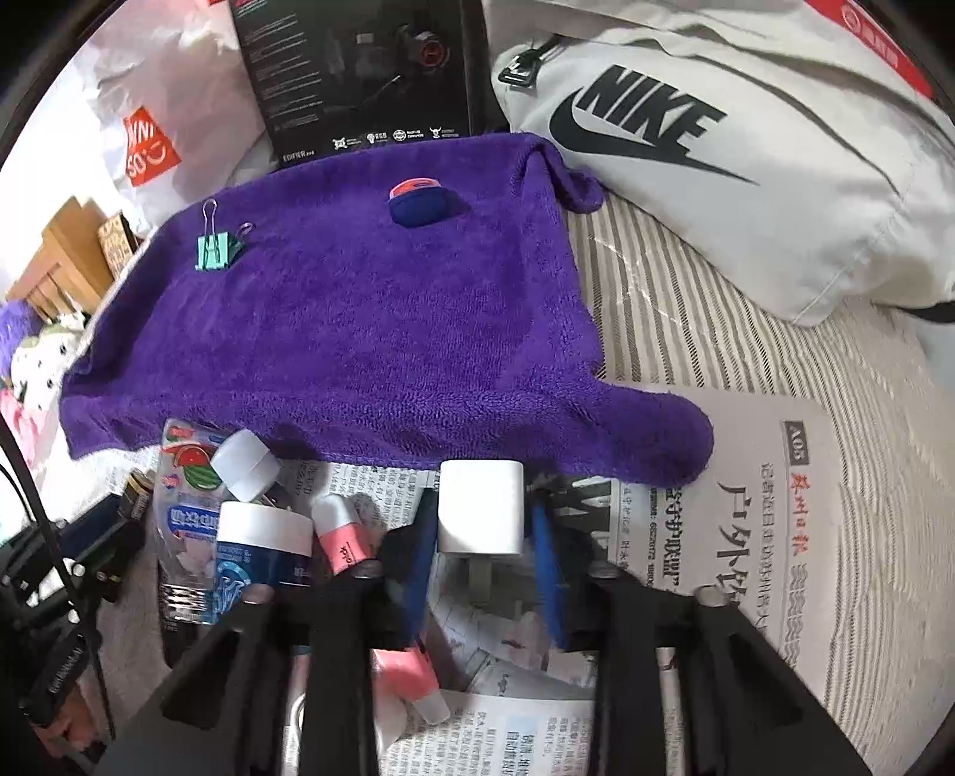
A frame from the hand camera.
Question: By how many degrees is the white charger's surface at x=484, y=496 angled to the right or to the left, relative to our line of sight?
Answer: 0 degrees.

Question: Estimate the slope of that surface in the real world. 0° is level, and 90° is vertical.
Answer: 14 degrees.

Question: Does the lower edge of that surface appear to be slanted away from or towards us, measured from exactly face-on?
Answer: Towards us.

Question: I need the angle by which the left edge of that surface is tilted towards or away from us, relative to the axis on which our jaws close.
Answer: 0 degrees.

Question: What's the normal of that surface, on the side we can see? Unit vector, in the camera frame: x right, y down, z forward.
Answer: (-0.01, -0.68, -0.73)

